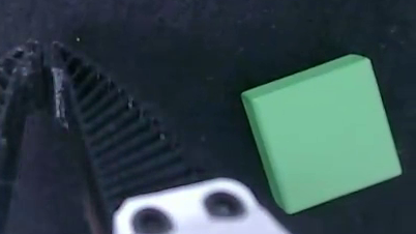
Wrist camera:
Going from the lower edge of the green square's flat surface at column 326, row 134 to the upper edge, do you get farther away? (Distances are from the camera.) No.
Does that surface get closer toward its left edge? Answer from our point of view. Yes.
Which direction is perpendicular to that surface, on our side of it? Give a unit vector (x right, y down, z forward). x=0.29, y=0.26, z=-0.92
